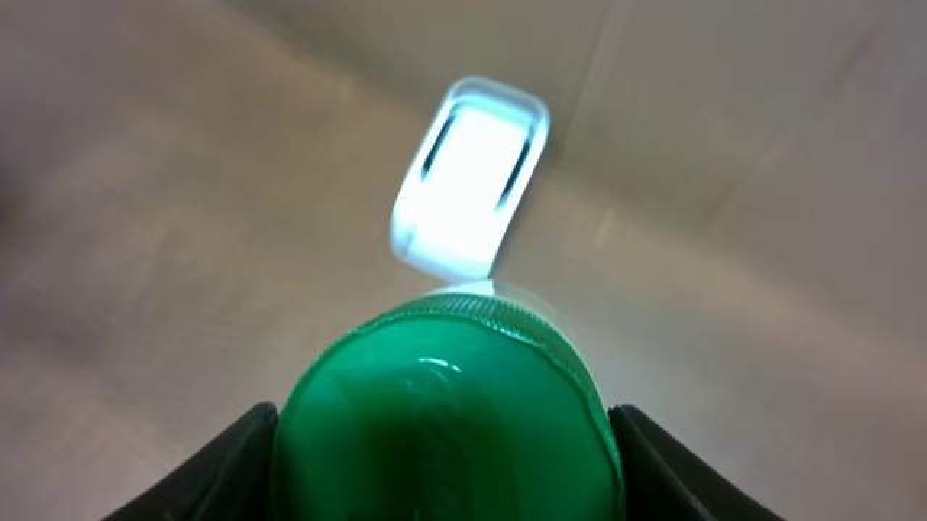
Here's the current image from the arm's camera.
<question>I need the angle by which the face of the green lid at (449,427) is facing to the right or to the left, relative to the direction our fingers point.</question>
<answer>4° left.</answer>
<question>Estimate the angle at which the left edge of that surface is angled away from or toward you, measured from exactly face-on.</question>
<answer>5° away.</answer>
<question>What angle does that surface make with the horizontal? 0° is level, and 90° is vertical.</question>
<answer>27°.</answer>
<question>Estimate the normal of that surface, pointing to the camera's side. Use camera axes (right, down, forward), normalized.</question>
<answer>x=-0.06, y=-0.03, z=-1.00</answer>
